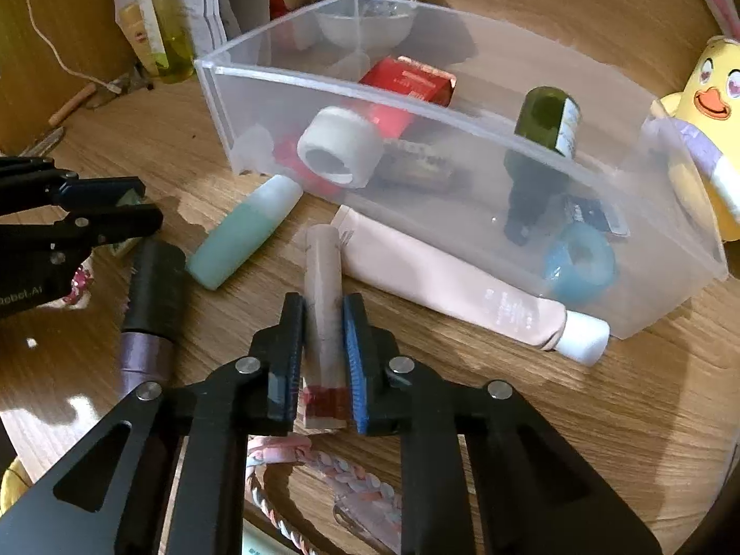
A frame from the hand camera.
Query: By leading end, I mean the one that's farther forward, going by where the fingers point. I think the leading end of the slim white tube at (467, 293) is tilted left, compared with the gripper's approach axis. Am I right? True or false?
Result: true
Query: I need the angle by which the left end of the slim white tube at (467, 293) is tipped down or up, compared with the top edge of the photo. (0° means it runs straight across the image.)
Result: up by 23°
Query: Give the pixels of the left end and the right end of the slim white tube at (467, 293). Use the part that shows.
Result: (327, 232) and (603, 351)
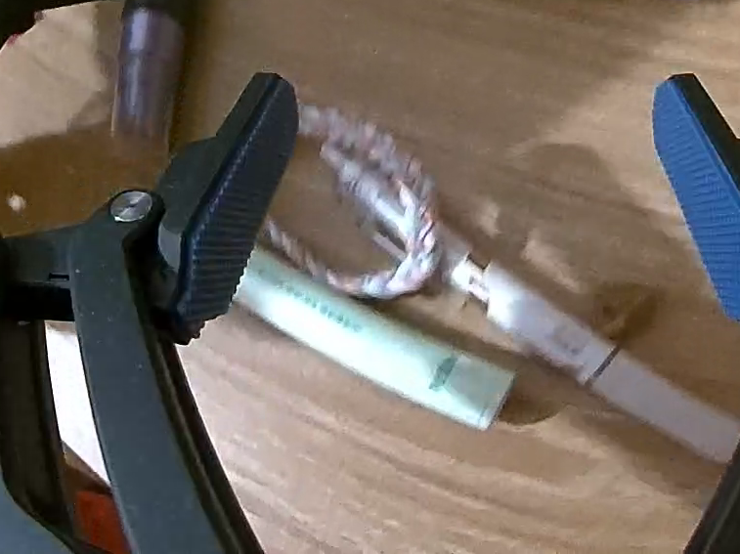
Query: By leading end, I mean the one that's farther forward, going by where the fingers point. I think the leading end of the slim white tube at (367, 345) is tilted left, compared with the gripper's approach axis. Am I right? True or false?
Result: true
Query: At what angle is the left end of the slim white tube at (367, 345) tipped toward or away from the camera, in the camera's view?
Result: away by 18°
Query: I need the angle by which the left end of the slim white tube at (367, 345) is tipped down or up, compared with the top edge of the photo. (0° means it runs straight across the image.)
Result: up by 28°
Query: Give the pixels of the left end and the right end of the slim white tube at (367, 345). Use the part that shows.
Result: (241, 269) and (501, 407)
